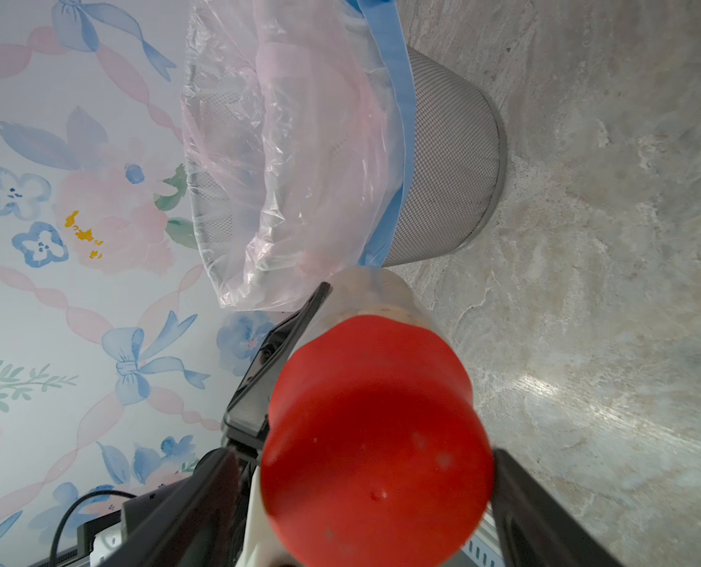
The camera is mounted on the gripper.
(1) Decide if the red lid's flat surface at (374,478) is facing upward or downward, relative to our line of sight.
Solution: down
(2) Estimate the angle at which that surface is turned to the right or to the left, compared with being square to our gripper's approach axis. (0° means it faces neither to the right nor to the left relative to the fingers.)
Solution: right by 3°
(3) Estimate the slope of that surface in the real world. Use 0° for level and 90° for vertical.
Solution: 55°
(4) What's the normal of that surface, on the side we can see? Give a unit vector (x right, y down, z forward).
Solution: x=-0.01, y=0.18, z=-0.98
